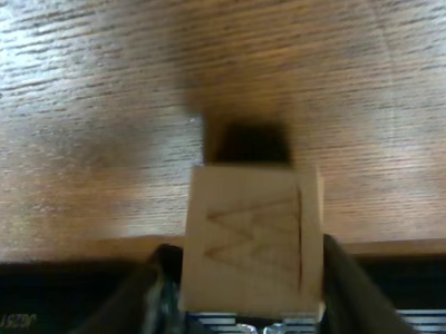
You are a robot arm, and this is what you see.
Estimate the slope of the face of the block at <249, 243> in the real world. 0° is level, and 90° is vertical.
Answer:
64 degrees
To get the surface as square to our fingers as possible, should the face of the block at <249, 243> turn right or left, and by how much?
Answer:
turn it 7 degrees right
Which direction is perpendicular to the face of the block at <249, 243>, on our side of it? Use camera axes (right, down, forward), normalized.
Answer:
[-0.13, -0.11, -0.99]
